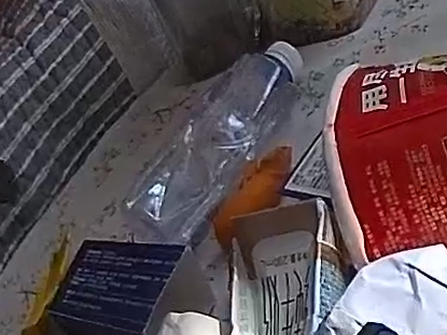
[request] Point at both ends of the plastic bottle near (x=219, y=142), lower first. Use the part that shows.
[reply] (x=152, y=241) and (x=292, y=46)
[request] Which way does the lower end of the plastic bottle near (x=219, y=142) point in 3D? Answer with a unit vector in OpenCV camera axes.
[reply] x=-0.53, y=0.71, z=-0.46
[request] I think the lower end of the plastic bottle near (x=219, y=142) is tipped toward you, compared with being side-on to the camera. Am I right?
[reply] yes
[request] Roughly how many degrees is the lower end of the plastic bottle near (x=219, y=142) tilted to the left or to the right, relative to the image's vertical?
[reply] 36° to the left
